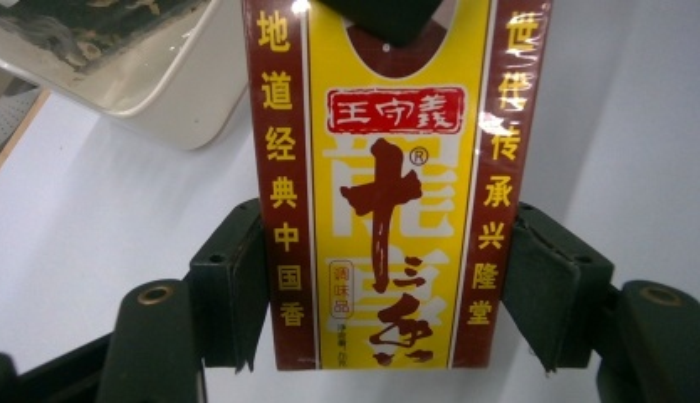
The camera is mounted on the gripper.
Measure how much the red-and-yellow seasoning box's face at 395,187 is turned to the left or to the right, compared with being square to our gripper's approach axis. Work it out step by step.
Normal (right, down, forward): x=0.02, y=0.30, z=-0.95
Fingers: x=-0.01, y=-0.30, z=0.95
Result: to the right by 1 deg
